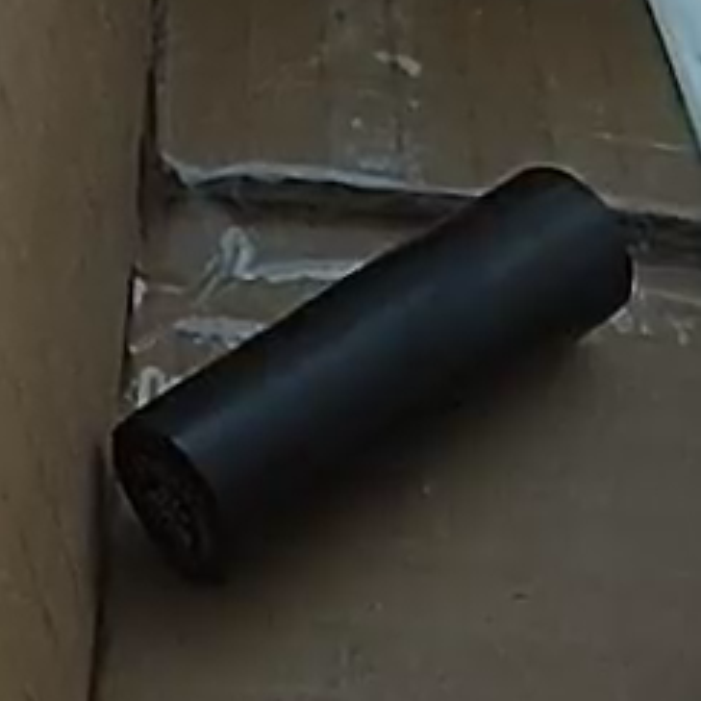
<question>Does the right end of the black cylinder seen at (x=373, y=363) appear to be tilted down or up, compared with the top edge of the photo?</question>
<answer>up</answer>
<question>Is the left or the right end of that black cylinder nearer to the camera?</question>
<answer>the left end</answer>
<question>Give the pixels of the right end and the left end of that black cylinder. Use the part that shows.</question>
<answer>(x=608, y=206) and (x=137, y=522)</answer>
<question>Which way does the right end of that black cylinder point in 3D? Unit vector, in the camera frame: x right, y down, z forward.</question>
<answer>x=0.72, y=-0.48, z=0.51</answer>
